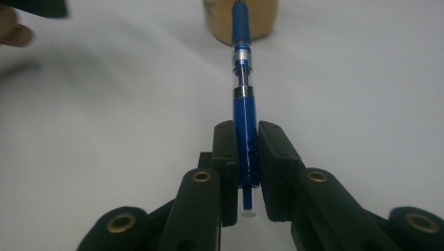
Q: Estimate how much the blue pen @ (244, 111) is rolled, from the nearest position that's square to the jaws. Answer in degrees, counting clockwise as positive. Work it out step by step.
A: Ends: upper (239, 1); lower (250, 216)
Axis, lower to upper (right, down, forward): [-0.01, -0.93, 0.36]
Fingers: [0.00, -0.31, 0.95]
Result: -1
